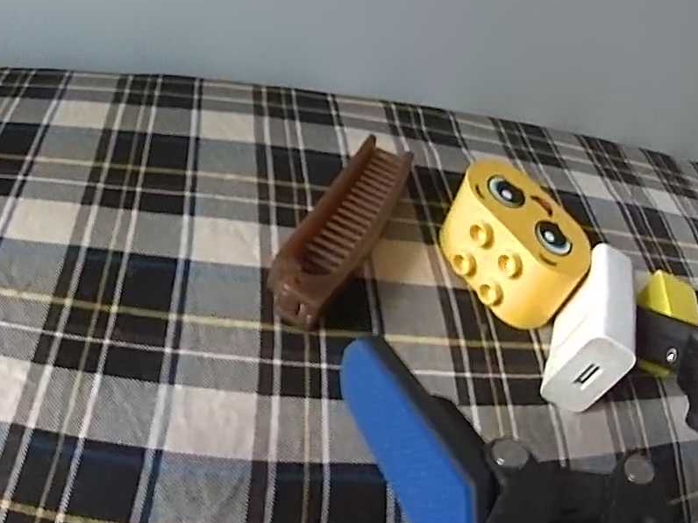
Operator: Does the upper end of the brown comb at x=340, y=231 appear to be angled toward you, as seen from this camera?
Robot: no
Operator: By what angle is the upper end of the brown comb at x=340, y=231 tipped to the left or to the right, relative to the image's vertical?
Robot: to the right by 35 degrees
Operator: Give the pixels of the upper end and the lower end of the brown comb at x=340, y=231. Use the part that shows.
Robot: x=397, y=144 and x=277, y=314
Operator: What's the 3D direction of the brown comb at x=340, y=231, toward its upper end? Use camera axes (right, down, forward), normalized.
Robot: (0.40, -0.59, 0.70)
